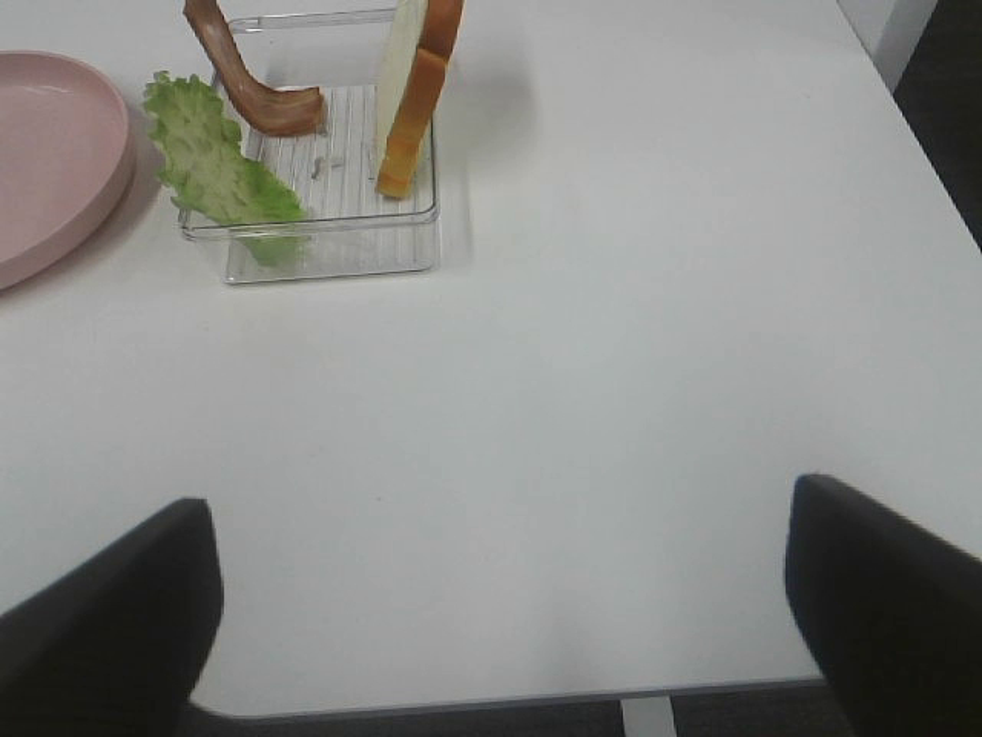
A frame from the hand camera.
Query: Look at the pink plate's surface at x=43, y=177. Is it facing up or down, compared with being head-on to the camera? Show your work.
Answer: Normal (right, down, forward): (-0.05, -0.53, -0.85)
Result: Up
